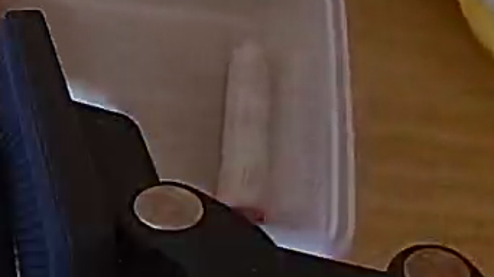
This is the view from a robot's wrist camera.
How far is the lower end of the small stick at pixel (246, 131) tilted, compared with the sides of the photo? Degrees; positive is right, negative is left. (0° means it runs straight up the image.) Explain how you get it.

Ends: lower (241, 224); upper (249, 38)
Result: -3

